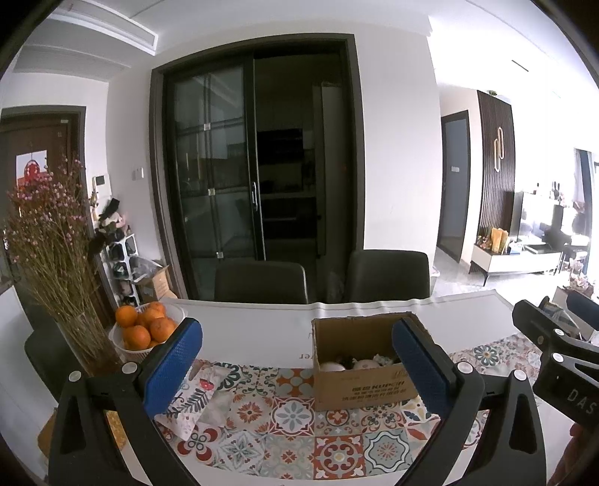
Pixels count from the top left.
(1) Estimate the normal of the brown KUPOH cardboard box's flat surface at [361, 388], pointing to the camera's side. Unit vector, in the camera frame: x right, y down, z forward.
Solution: x=-0.02, y=0.36, z=-0.93
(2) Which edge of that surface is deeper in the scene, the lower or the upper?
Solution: Lower.
